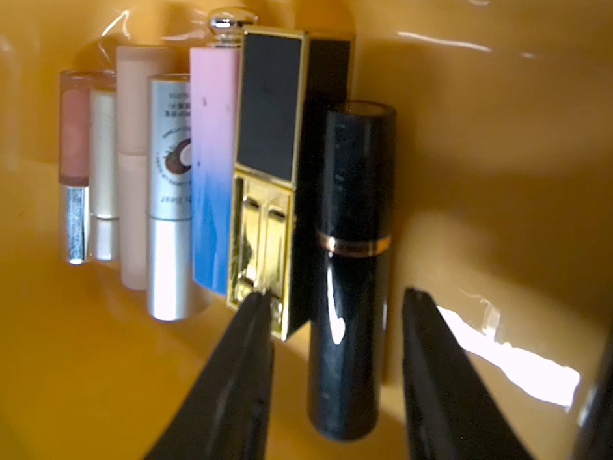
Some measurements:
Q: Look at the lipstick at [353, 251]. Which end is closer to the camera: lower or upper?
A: The upper end.
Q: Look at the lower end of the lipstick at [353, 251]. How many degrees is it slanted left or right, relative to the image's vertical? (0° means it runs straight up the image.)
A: Left by 4°.
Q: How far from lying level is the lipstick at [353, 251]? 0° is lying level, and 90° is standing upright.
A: 1°.
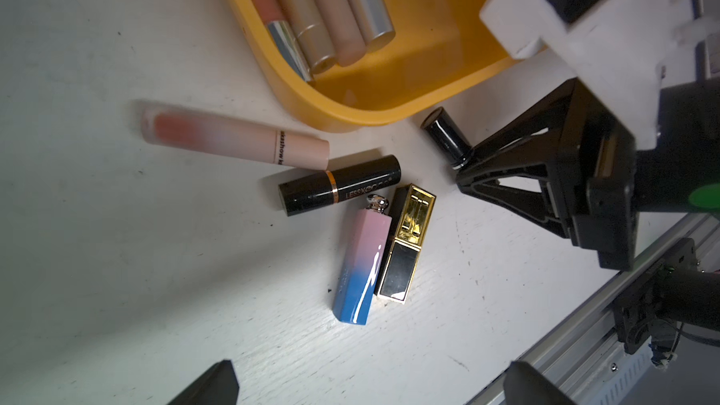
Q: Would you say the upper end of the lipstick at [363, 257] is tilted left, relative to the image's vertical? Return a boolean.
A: False
